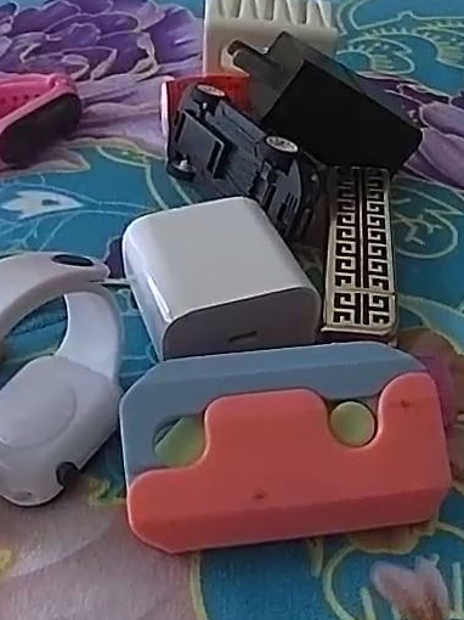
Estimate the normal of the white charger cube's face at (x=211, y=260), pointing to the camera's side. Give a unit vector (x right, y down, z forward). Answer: [-0.01, -0.71, -0.70]
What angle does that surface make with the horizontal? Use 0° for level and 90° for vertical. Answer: 2°.
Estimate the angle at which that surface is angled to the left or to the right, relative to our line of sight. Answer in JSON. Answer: {"direction": "left", "degrees": 3}
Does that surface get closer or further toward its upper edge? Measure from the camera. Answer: Further.
